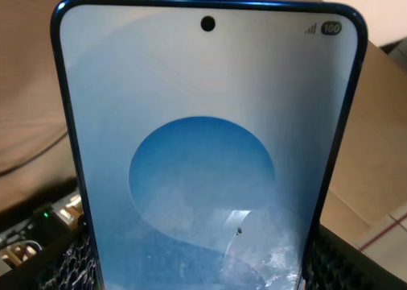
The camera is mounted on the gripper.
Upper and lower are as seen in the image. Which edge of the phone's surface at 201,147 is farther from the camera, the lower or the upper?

Lower.

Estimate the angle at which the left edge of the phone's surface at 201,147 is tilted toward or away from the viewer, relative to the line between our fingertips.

Away by 1 degree.

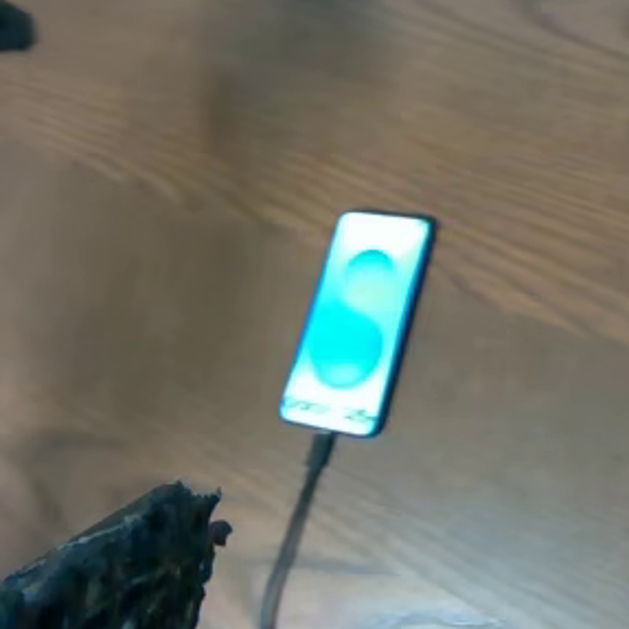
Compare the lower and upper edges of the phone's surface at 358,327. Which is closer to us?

Lower.

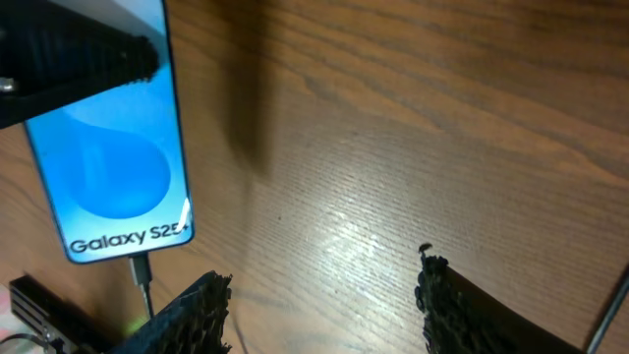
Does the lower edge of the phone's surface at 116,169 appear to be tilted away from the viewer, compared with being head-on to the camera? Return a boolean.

True

